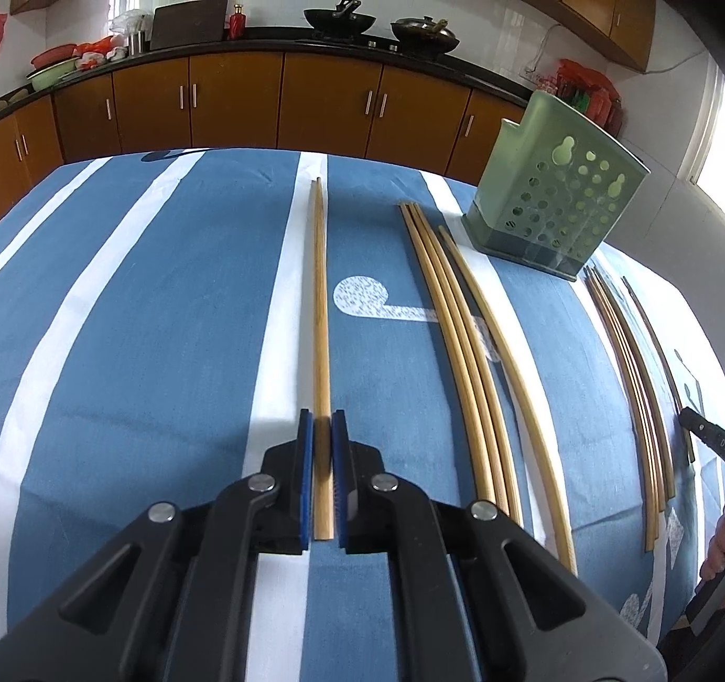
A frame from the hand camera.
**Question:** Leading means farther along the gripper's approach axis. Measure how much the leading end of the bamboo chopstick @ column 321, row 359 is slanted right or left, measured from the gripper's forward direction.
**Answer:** 1 degree left

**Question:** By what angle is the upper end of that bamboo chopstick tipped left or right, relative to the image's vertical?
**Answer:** 1 degree left

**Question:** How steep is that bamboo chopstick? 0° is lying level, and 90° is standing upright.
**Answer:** 2 degrees

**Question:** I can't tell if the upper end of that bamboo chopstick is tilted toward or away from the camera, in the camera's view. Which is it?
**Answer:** Away from the camera

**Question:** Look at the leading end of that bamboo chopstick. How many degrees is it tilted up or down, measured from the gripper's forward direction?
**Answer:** 36 degrees up

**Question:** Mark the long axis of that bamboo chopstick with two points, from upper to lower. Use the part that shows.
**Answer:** column 318, row 177 and column 324, row 540

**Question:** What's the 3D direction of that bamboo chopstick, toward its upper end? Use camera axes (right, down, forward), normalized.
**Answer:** (-0.09, -0.78, 0.62)

